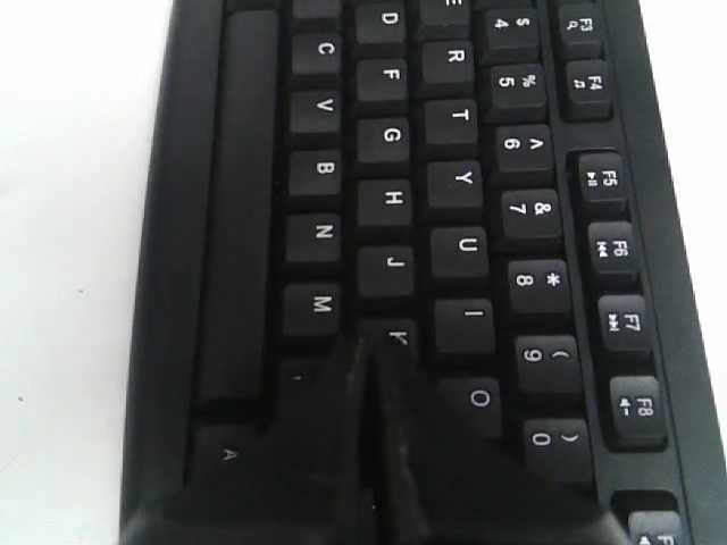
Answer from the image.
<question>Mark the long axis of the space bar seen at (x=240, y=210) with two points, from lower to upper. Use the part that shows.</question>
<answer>(x=226, y=402) and (x=255, y=9)</answer>
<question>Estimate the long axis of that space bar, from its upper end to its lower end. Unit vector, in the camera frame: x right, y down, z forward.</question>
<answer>x=0.00, y=0.97, z=-0.26</answer>
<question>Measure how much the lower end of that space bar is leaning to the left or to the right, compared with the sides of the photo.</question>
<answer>to the left by 4 deg</answer>
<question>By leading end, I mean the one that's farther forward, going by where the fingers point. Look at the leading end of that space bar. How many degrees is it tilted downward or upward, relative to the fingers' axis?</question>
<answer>upward by 52 deg</answer>
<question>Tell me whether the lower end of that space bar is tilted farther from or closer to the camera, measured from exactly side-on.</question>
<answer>closer to the camera</answer>
